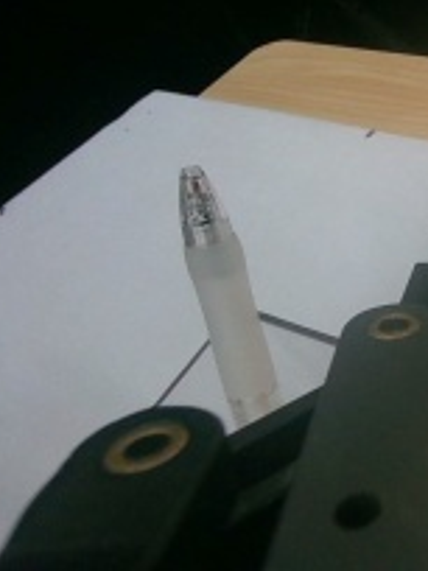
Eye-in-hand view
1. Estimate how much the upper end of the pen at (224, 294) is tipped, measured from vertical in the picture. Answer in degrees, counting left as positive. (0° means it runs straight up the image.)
16
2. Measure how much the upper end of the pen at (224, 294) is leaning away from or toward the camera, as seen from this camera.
21 degrees toward the camera
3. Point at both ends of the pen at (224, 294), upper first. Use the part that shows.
(189, 167) and (259, 418)
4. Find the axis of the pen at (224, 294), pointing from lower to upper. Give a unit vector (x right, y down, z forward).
(-0.25, -0.91, -0.32)
